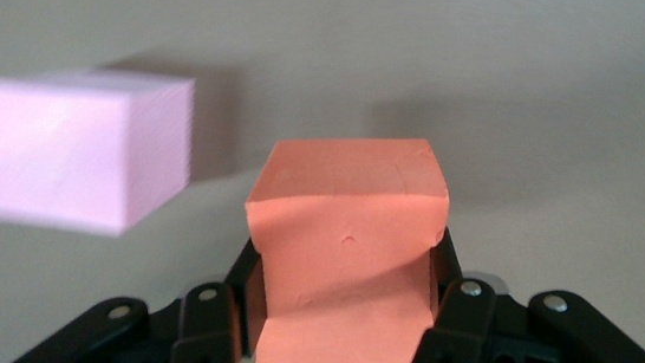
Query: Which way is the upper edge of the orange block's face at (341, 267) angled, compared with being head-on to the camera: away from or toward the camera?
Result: toward the camera
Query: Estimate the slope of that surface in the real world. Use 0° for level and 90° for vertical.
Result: 8°
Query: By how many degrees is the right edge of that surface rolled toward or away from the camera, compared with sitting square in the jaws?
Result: away from the camera by 2°
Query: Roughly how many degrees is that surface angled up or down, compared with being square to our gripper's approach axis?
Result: down by 3°
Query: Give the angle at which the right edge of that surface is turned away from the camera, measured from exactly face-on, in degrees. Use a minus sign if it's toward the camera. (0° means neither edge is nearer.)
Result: -2
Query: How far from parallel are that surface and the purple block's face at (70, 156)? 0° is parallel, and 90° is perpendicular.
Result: 8°
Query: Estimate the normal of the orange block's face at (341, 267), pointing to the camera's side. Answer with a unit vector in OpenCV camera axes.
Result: [-0.07, 0.37, -0.93]
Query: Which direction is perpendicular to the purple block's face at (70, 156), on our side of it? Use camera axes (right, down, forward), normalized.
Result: [-0.19, 0.32, -0.93]
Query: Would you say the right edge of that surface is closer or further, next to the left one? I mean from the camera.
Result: closer
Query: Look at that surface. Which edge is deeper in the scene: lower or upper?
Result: the lower edge
